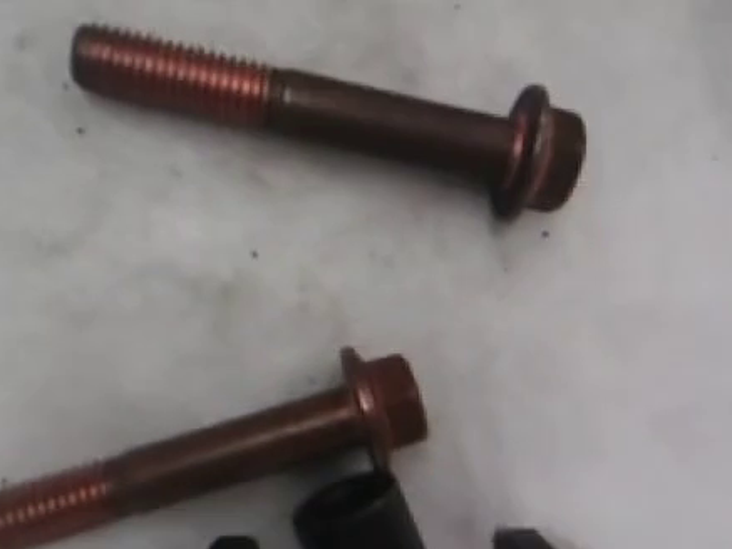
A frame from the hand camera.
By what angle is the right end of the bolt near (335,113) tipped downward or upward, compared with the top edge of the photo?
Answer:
13 degrees downward
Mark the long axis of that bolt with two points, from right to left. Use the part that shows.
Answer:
(580,171) and (72,49)
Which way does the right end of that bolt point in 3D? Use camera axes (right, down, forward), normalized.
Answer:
x=0.97, y=0.20, z=0.10
